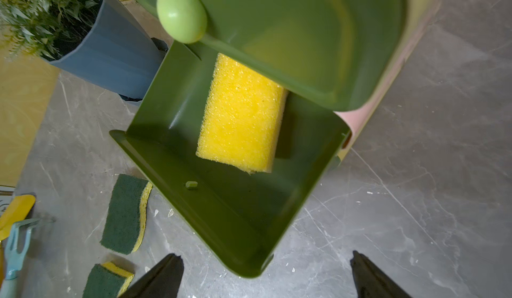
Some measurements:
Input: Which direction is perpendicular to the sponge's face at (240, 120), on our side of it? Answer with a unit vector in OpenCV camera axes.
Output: [-0.25, -0.12, -0.96]
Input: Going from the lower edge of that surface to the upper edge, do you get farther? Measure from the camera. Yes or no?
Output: Yes
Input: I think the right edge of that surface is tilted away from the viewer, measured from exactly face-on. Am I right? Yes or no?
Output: No
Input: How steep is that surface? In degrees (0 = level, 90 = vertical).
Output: 10 deg
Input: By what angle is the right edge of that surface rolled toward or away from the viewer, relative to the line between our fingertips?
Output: 13 deg toward
